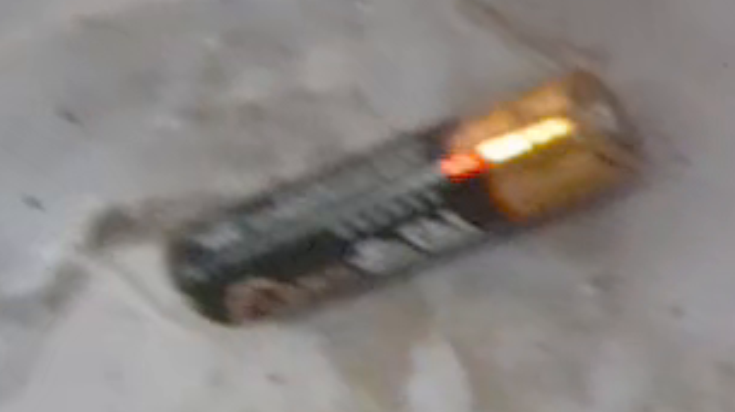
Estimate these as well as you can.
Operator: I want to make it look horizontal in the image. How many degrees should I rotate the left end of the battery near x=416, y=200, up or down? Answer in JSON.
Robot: {"turn": "up", "degrees": 21}
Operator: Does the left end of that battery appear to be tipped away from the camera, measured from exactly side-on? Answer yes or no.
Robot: yes
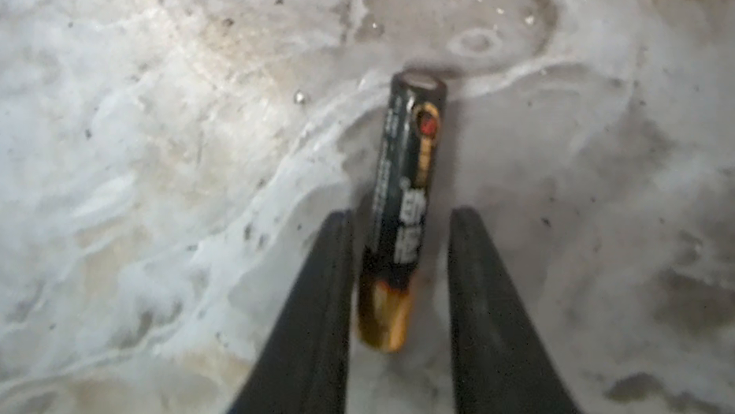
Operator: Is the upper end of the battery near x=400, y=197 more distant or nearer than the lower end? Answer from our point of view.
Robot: nearer
